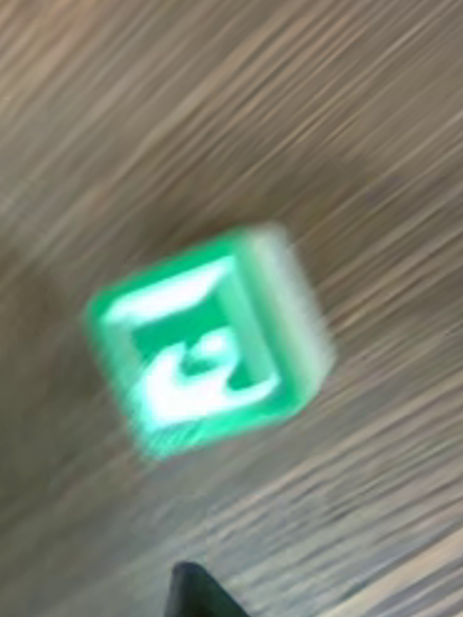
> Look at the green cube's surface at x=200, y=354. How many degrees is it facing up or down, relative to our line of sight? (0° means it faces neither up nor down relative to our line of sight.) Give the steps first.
Normal (right, down, forward): x=-0.22, y=0.16, z=-0.96
Result: Down by 13 degrees.
